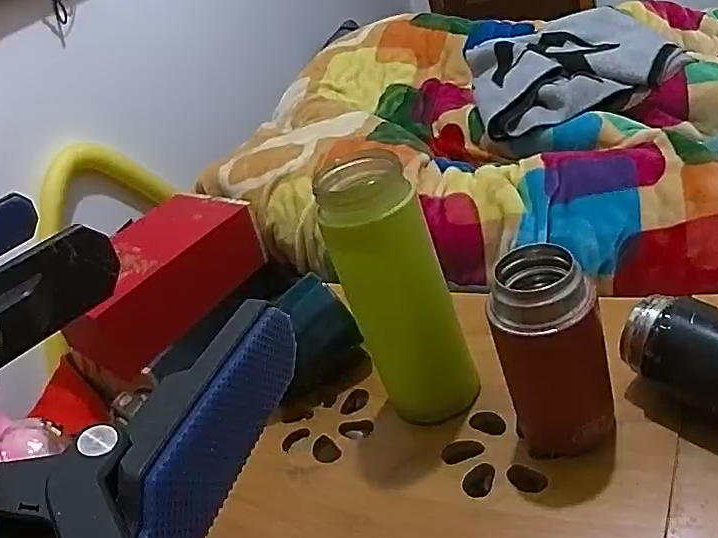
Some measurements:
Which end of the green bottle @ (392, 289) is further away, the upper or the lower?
The lower end
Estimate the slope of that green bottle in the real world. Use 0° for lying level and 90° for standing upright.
87 degrees
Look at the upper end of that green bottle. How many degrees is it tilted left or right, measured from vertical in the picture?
20 degrees left
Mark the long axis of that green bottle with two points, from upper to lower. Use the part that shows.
(348, 156) and (443, 420)
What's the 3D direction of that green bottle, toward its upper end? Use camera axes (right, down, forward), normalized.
x=-0.30, y=-0.82, z=-0.48
